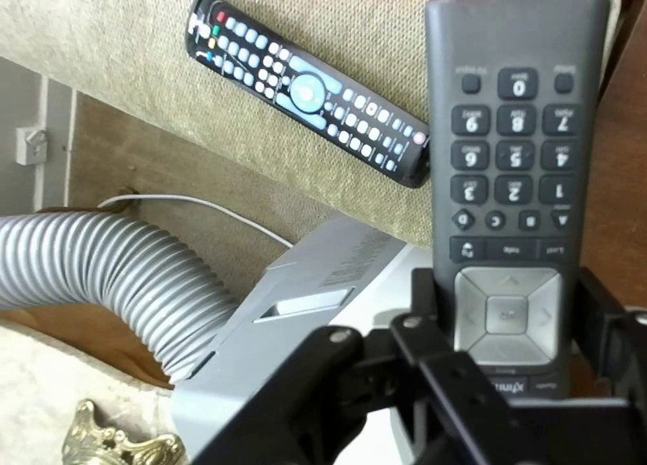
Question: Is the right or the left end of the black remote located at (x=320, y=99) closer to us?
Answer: right

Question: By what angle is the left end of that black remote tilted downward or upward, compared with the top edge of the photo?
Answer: up by 31°

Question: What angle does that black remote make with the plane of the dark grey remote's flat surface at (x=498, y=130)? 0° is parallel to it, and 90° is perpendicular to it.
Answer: 2°

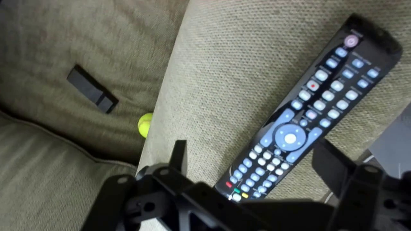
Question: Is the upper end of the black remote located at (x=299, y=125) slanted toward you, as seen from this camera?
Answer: yes

